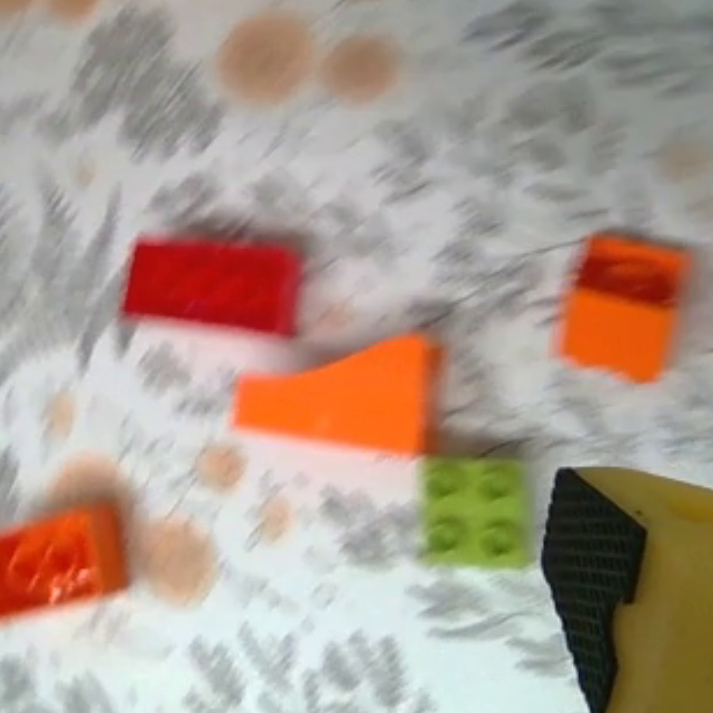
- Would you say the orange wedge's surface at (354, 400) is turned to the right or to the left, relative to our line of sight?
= To the left
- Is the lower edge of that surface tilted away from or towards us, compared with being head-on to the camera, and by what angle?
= Towards us by 3 deg
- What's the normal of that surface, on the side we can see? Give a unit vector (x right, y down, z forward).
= [-0.25, -0.09, -0.96]
